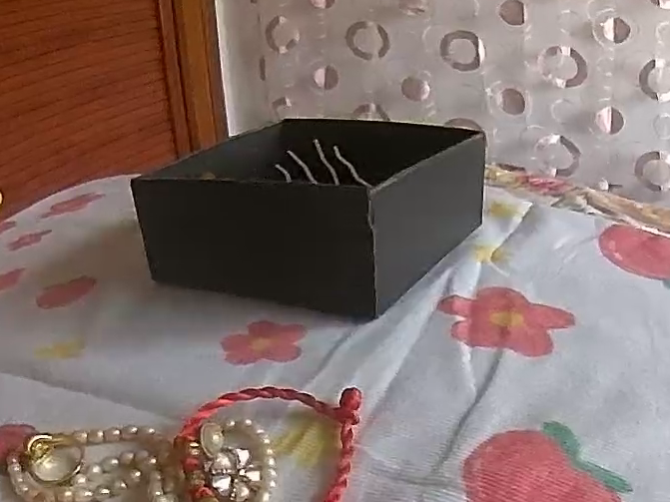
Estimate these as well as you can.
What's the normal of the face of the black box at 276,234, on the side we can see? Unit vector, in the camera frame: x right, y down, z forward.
[-0.51, 0.37, -0.78]
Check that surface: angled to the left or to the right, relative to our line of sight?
to the left
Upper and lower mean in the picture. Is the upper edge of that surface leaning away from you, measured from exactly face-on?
nope
